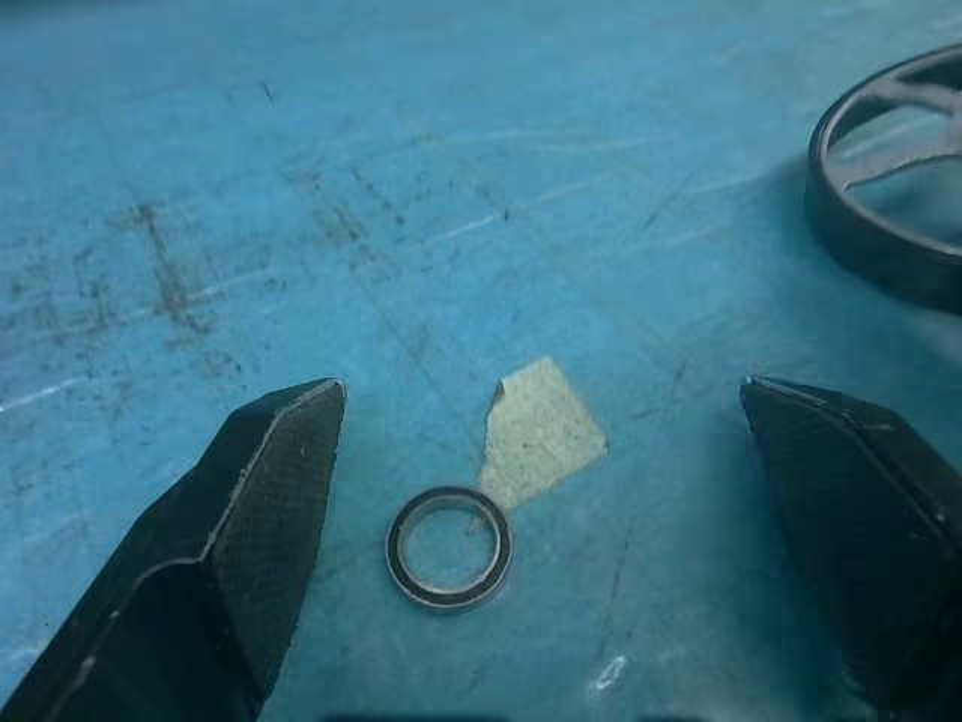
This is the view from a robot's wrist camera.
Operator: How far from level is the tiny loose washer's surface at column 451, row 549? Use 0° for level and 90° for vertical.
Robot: 2°
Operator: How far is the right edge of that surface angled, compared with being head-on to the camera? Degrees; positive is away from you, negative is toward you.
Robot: -6
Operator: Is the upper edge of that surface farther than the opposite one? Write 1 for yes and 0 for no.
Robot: 1
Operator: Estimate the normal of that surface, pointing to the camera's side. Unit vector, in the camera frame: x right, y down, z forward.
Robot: [-0.05, -0.66, -0.75]
